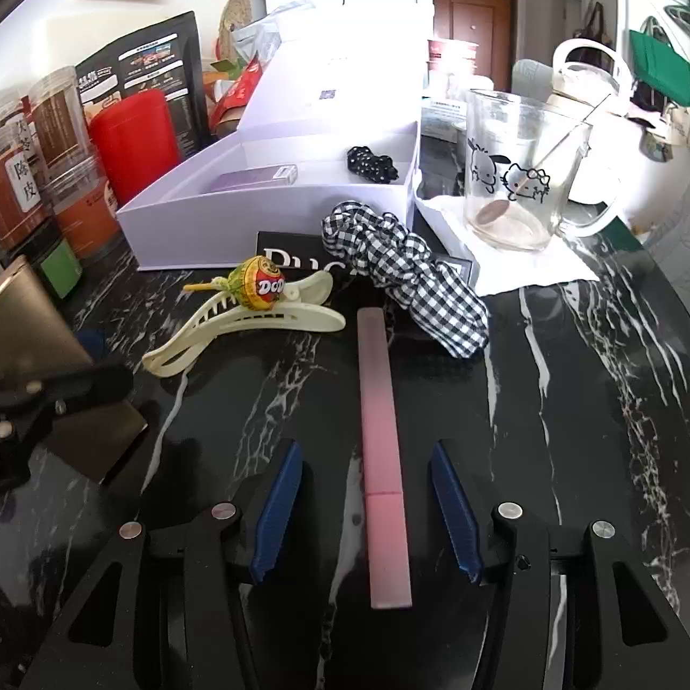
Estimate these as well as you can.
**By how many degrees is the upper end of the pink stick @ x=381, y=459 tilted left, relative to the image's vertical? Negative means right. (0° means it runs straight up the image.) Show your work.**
Ends: upper x=370, y=307; lower x=391, y=608
Result: 4

